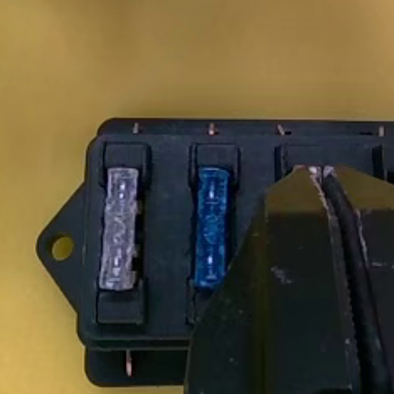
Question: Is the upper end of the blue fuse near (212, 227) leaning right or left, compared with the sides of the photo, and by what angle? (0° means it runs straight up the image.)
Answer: Right by 2°

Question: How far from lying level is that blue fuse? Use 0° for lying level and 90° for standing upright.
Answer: 0°

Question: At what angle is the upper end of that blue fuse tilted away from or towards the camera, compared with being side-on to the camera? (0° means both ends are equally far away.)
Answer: Away from the camera by 6°

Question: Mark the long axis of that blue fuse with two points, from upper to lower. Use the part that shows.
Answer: (214, 167) and (209, 289)

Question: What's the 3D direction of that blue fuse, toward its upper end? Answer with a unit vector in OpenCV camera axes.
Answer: [0.04, -0.99, 0.15]

